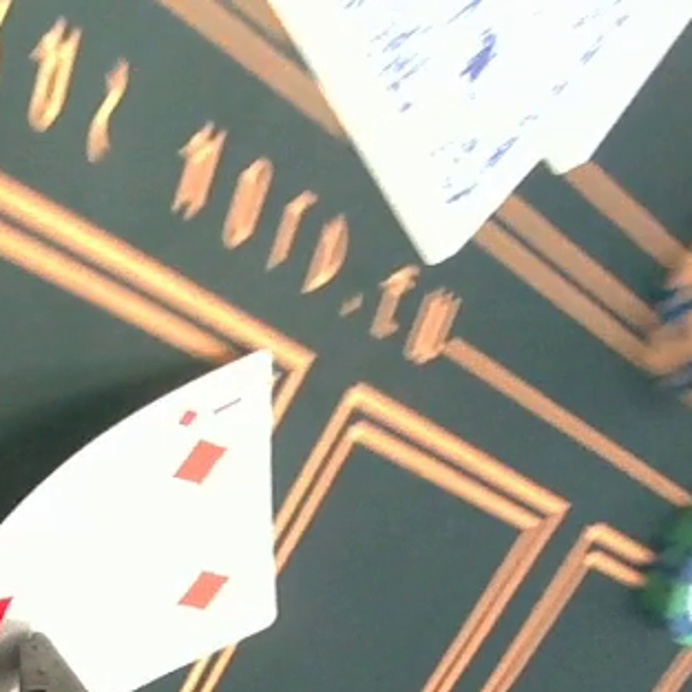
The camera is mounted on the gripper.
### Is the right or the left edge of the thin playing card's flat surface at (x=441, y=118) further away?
the right edge

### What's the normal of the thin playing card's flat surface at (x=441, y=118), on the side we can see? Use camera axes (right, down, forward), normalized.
[0.64, 0.22, -0.73]

